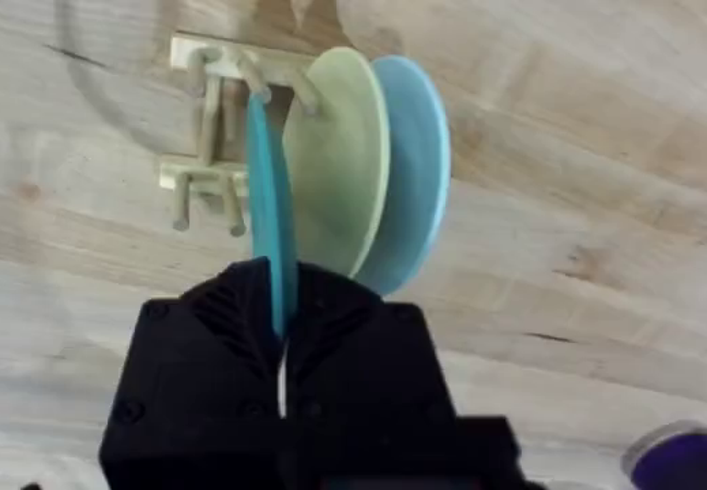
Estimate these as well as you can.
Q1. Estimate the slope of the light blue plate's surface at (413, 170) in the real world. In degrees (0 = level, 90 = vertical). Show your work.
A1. Normal (right, down, forward): (-0.84, -0.02, -0.55)
Up: (0.26, 0.52, -0.81)
Result: 78°

